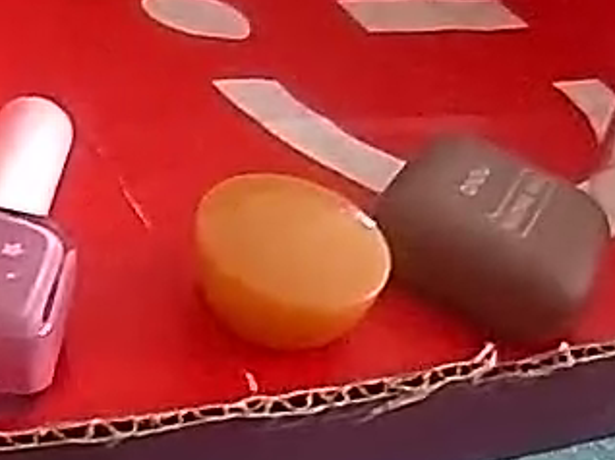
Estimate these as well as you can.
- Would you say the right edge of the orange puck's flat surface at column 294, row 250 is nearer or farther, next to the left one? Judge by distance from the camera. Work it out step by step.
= Normal (right, down, forward): (0.29, -0.72, -0.63)
Result: farther
